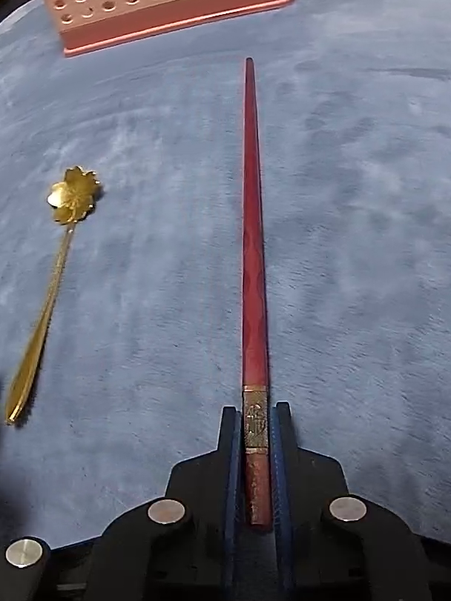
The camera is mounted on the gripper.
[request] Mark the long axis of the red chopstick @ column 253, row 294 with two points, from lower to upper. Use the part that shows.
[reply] column 258, row 530 and column 249, row 58
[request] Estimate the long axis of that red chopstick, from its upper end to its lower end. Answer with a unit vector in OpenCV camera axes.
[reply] [-0.02, 0.83, -0.56]
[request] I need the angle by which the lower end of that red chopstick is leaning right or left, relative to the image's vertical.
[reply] 1° right
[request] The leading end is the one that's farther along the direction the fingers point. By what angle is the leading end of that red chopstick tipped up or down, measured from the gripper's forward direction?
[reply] 42° up
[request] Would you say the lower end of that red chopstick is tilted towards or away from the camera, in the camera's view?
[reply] Towards the camera
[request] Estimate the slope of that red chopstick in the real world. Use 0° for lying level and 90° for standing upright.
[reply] 2°
